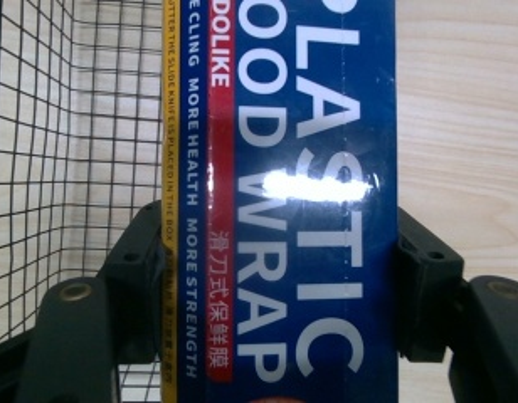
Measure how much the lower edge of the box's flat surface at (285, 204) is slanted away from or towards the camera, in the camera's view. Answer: towards the camera by 1 degree
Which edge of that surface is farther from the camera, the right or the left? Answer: the right edge
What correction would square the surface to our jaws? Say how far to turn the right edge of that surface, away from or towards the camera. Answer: turn it towards the camera by 5 degrees
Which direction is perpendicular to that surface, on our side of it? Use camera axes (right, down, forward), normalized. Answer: (0.16, -0.03, -0.99)
